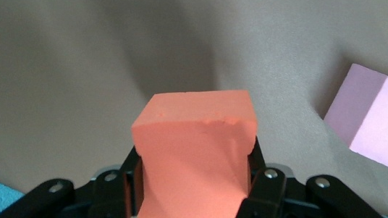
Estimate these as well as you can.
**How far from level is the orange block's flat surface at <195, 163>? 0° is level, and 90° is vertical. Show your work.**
Normal (right, down, forward): [-0.06, 0.38, -0.93]
Up: [-0.11, 0.30, -0.95]
Result: 6°

